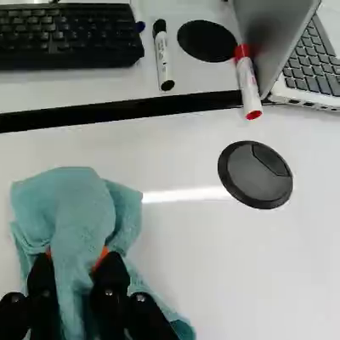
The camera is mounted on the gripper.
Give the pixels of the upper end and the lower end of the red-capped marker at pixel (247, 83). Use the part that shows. (239, 45) and (254, 118)
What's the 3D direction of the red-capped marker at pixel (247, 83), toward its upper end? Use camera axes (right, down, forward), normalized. (-0.05, -0.88, 0.47)
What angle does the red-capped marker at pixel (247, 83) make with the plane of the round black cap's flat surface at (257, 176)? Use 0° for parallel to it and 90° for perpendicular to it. 0 deg.
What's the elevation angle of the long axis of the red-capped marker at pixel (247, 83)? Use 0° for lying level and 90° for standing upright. 0 deg.
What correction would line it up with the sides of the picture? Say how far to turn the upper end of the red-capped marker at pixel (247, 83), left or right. Turn it 12 deg right.
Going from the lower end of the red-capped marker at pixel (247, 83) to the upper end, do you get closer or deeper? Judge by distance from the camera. Deeper.
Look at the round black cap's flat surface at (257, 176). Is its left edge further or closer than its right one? Closer.
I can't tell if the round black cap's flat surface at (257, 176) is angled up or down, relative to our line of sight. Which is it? Up.
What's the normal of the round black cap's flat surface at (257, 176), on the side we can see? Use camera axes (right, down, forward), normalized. (0.38, -0.45, -0.81)
